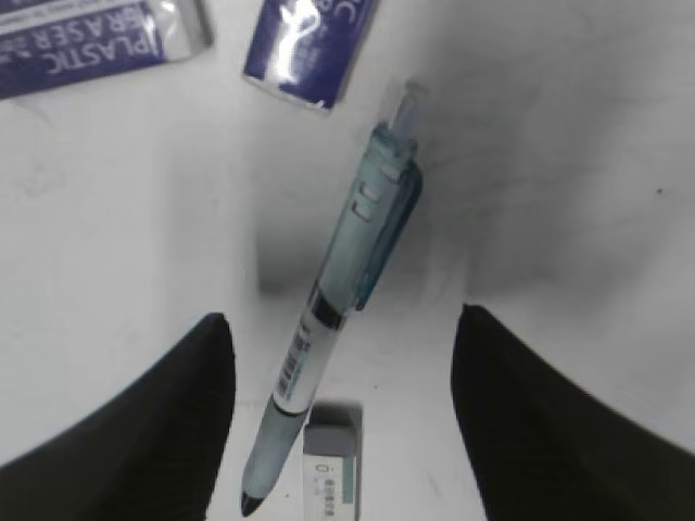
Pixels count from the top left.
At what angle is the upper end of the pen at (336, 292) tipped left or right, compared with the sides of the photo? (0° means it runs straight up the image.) 23 degrees right.
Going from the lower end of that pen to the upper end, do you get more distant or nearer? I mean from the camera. Nearer.
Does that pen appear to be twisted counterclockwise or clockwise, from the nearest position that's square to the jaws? Clockwise.
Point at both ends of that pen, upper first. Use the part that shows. (423, 90) and (241, 514)
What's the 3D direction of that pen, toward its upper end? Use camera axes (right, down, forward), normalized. x=0.34, y=-0.81, z=-0.48
